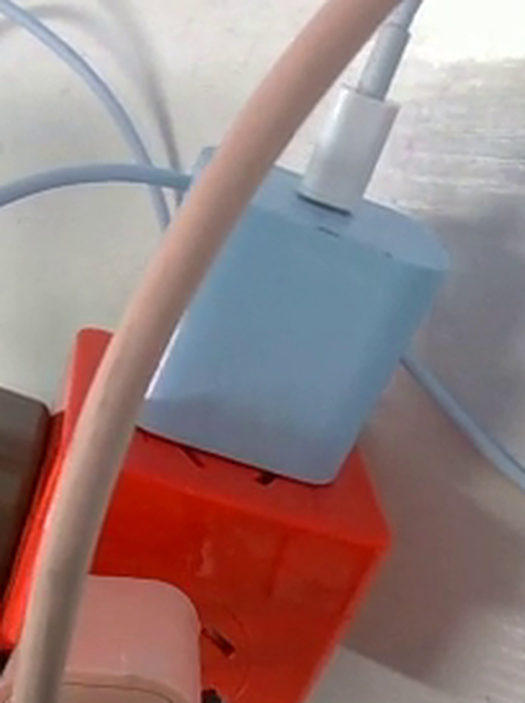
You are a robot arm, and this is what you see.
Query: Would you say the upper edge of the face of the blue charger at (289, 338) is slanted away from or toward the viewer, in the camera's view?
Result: Toward the viewer.
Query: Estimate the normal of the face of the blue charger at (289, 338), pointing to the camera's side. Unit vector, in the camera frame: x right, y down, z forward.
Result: x=0.07, y=0.29, z=-0.96
